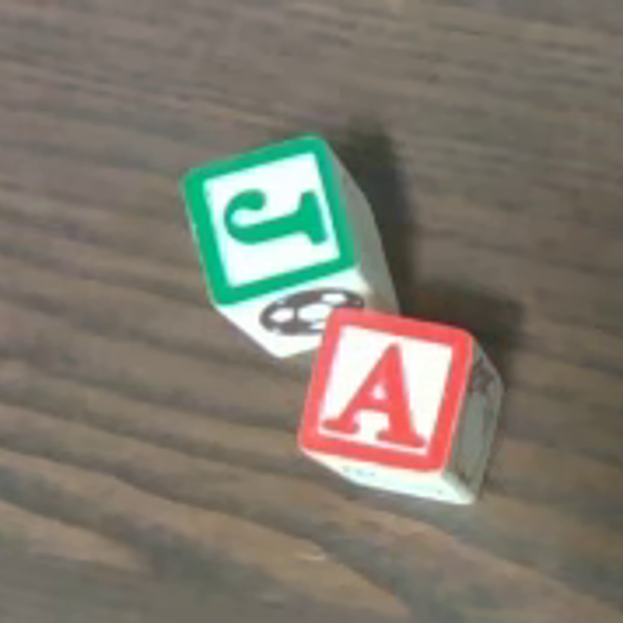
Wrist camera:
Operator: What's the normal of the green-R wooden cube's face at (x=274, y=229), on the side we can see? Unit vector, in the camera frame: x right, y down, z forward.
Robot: [-0.33, -0.33, -0.89]
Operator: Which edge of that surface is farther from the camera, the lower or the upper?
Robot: the upper edge
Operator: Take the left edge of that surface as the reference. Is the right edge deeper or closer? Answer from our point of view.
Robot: closer
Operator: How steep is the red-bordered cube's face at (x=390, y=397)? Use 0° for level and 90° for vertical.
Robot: 1°
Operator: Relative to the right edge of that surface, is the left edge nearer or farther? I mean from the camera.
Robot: farther
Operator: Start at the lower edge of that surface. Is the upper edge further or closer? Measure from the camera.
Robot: further
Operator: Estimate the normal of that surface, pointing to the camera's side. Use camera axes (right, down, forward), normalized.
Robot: [-0.33, -0.33, -0.88]
